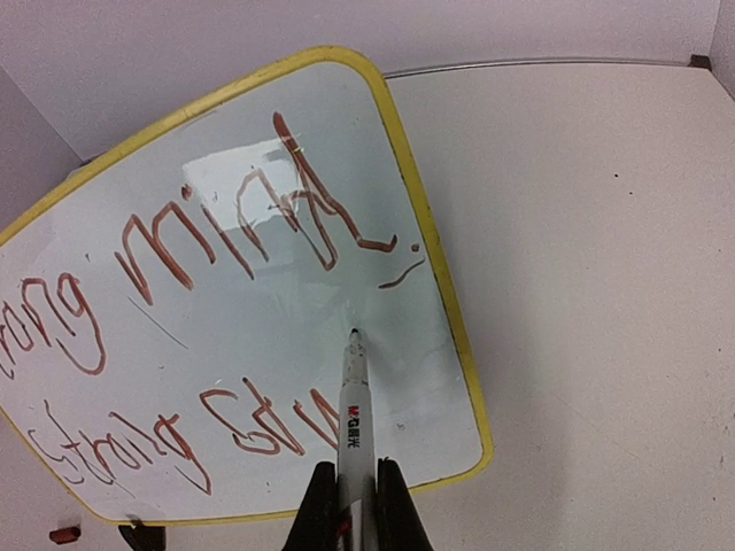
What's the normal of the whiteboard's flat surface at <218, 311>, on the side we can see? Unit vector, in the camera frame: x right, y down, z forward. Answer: (0.02, 0.39, -0.92)
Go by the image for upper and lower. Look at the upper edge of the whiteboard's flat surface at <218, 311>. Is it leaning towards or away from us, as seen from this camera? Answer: towards us
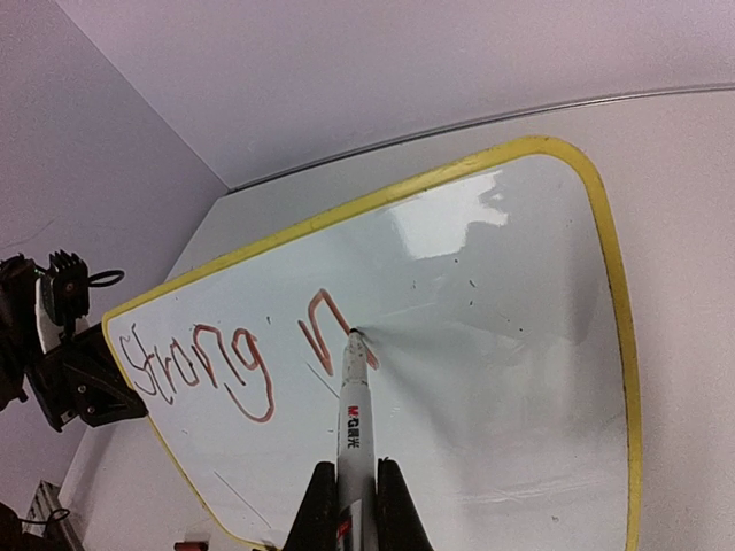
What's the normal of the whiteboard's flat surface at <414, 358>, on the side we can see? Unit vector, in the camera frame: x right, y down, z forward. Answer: (-0.38, 0.32, -0.87)
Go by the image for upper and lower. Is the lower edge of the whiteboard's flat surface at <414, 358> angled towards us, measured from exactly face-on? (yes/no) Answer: no
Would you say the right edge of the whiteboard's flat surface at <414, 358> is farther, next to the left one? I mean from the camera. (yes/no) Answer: no
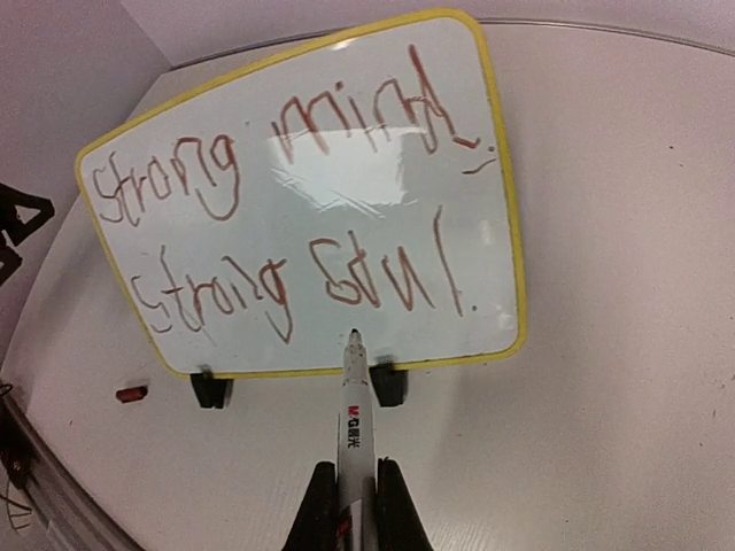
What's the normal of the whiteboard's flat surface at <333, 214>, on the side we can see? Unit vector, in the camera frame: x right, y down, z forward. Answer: (-0.19, 0.52, -0.83)
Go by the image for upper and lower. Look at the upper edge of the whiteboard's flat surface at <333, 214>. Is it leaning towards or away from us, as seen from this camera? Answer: towards us
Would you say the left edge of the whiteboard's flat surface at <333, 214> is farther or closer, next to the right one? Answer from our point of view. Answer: farther
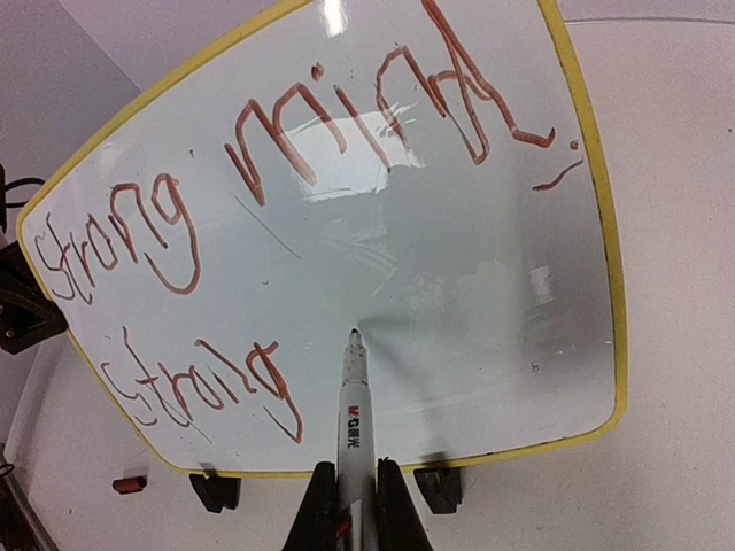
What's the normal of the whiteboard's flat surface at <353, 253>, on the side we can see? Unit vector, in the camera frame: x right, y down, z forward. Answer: (-0.19, 0.43, -0.88)
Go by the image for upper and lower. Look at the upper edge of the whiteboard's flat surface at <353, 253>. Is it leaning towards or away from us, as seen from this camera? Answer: towards us
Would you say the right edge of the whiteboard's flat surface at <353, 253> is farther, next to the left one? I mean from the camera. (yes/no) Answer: no
